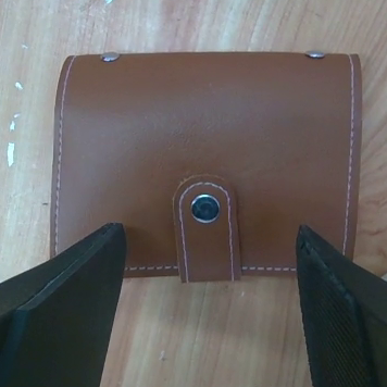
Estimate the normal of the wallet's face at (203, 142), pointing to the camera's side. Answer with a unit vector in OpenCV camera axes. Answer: (-0.04, 0.08, -1.00)
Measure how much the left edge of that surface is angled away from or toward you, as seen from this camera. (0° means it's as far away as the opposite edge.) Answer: away by 1°
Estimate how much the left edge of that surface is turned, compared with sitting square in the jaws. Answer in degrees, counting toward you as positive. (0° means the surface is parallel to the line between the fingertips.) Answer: 2
